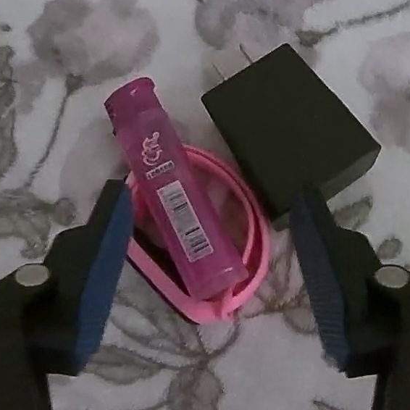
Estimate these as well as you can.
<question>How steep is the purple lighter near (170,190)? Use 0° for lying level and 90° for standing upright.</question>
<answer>3°</answer>
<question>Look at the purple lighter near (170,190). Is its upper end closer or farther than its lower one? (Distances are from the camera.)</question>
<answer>farther</answer>
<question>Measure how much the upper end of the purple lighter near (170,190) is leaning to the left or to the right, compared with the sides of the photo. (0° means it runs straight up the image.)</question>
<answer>26° left</answer>
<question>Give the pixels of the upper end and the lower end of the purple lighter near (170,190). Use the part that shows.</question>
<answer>(122,85) and (222,292)</answer>
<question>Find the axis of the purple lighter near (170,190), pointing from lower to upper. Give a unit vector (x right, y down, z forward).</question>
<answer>(-0.44, -0.87, 0.24)</answer>
